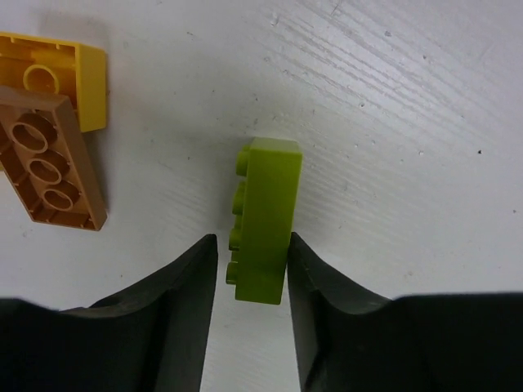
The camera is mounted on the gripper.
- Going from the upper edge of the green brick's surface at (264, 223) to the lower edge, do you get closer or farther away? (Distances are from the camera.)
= Farther away.
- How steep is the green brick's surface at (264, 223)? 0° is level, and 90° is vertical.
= 5°.
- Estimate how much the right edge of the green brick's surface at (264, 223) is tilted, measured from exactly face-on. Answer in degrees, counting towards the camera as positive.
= 7
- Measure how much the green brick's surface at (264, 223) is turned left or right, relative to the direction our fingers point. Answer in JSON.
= {"direction": "left", "degrees": 8}
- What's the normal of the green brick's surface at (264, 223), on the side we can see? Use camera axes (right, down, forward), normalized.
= x=-0.12, y=0.29, z=-0.95
